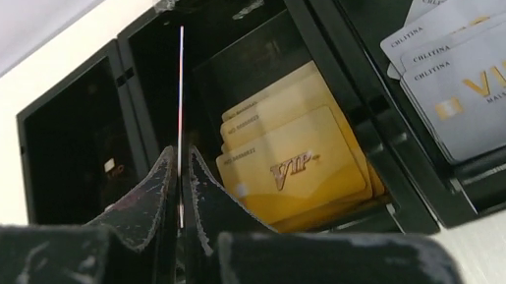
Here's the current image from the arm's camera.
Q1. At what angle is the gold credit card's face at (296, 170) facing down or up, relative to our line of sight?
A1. Up by 5 deg.

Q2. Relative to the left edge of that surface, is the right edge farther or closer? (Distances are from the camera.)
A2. Closer.

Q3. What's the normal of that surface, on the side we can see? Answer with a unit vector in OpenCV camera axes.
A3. x=-0.40, y=-0.14, z=-0.90

